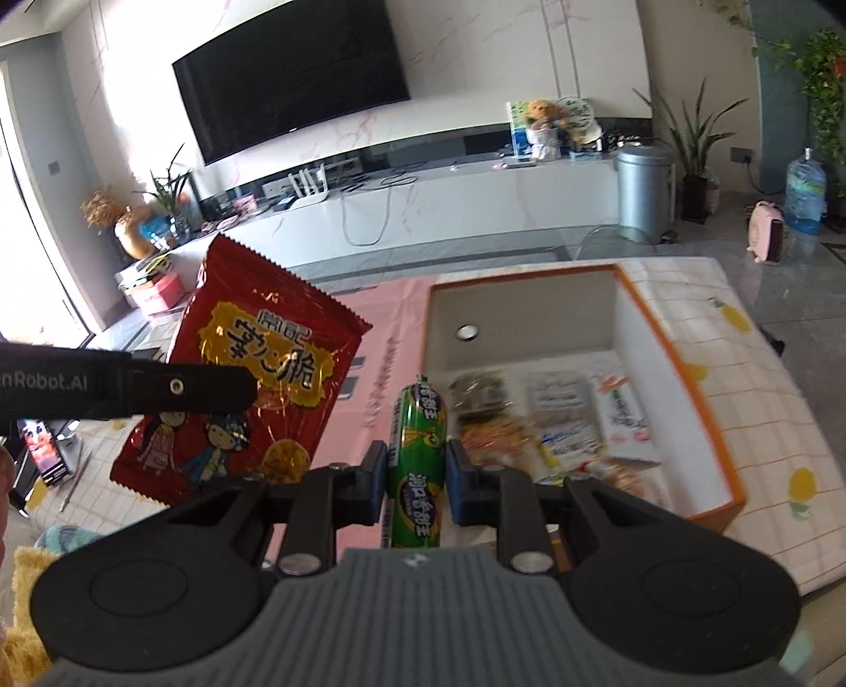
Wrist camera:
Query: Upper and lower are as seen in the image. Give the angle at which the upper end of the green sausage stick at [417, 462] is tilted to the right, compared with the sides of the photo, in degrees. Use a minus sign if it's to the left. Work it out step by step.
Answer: Ends: upper [423, 374]; lower [412, 549]
Result: 4
